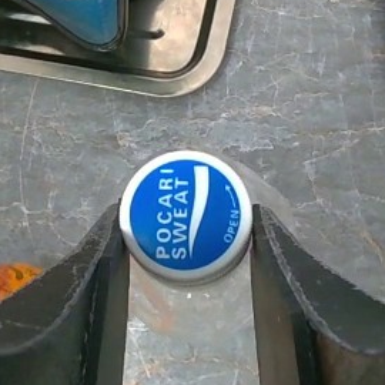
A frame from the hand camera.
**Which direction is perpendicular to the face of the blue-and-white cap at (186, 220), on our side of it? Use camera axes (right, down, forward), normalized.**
x=0.00, y=-0.31, z=-0.95

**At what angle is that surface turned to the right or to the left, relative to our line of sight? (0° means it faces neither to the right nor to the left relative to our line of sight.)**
left by 1°

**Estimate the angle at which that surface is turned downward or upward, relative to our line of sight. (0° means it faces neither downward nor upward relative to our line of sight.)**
up by 15°

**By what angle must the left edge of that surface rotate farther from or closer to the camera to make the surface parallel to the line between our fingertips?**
turn it farther from the camera by 1°

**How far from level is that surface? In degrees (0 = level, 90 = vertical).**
11°

